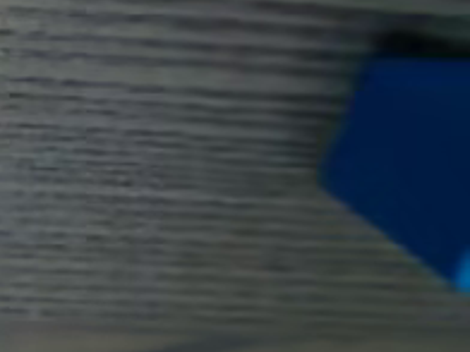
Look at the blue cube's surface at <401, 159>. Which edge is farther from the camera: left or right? The left edge.
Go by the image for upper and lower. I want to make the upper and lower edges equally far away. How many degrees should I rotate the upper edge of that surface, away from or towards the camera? Turn it 2 degrees towards the camera.
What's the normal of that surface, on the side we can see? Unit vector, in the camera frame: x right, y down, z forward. x=-0.80, y=-0.02, z=-0.60
